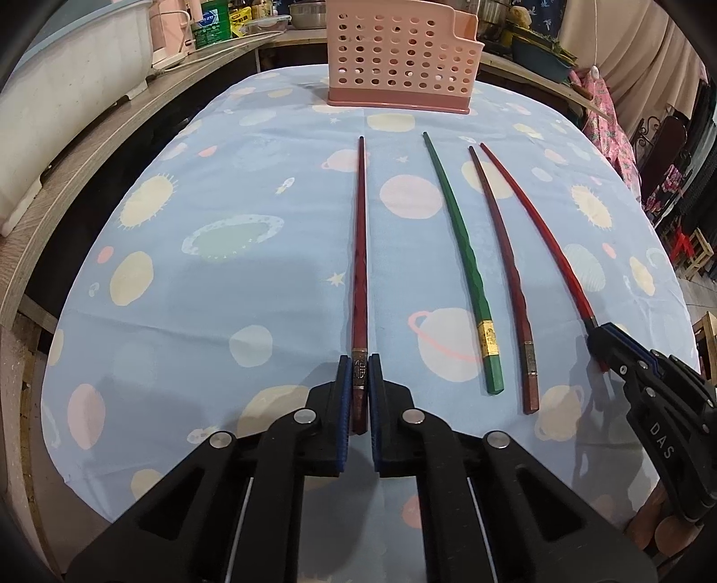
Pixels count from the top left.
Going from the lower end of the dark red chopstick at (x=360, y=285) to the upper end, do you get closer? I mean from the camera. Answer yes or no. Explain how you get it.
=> Ends: upper (x=361, y=136); lower (x=359, y=434)
Axis, lower to upper (right, down, forward): [0.01, -0.86, 0.50]
Result: No.
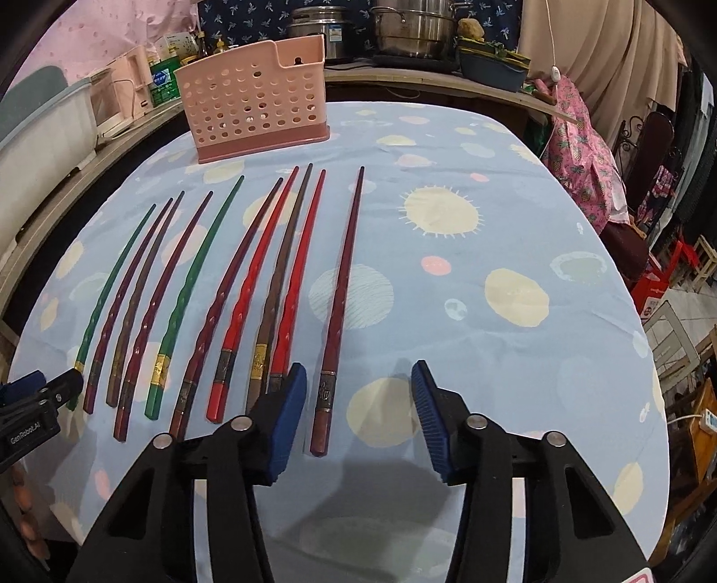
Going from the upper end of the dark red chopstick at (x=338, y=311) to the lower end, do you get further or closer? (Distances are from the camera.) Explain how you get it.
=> Ends: lower (x=317, y=456); upper (x=362, y=166)
Axis, upper to lower (right, down, forward): [-0.09, 0.79, -0.61]
Result: Closer.
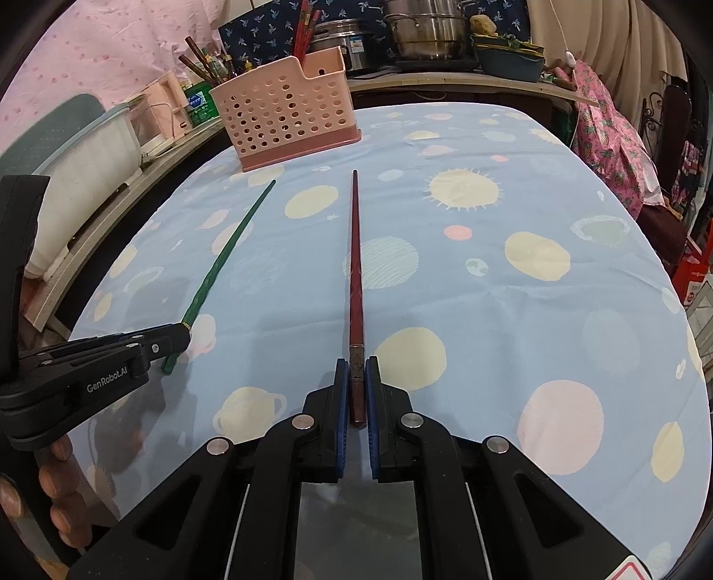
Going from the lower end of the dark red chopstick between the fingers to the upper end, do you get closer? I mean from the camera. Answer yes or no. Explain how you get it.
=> Ends: upper (x=354, y=170); lower (x=358, y=428)
Axis, lower to upper (right, down, forward): [-0.01, -0.72, 0.69]
Result: No.
